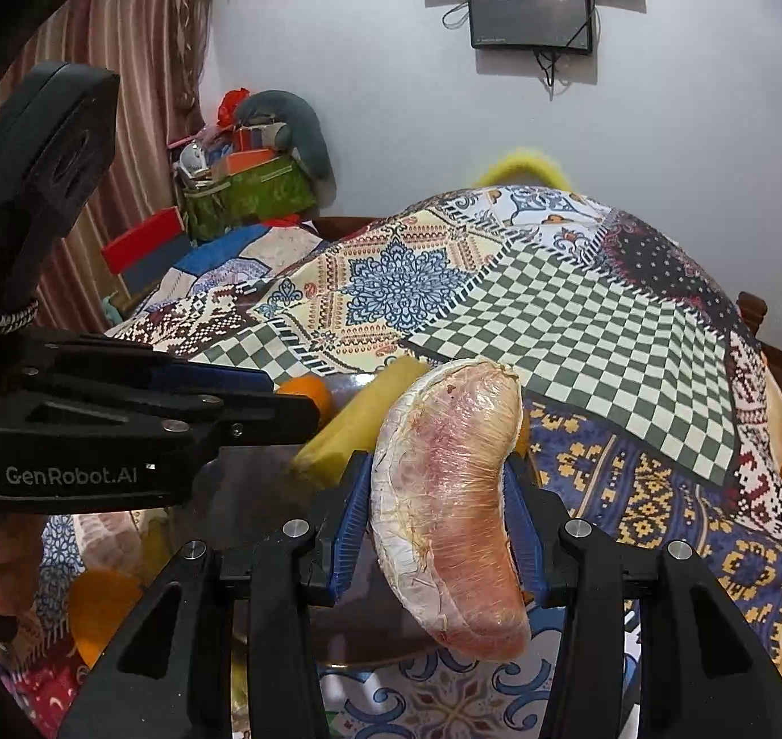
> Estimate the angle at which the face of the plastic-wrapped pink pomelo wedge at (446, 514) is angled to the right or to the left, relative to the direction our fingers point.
Left by 3 degrees.
